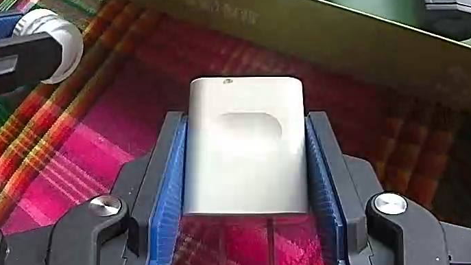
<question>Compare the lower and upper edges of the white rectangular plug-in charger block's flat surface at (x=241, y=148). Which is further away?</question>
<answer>Upper.</answer>
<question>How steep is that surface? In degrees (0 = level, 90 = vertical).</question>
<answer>6 deg.</answer>
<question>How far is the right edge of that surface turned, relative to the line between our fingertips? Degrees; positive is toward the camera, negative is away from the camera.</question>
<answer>2</answer>
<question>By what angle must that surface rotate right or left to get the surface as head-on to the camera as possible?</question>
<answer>Turn it right by 1 deg.</answer>
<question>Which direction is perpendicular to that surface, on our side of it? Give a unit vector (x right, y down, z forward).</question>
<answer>x=-0.04, y=-0.33, z=-0.94</answer>
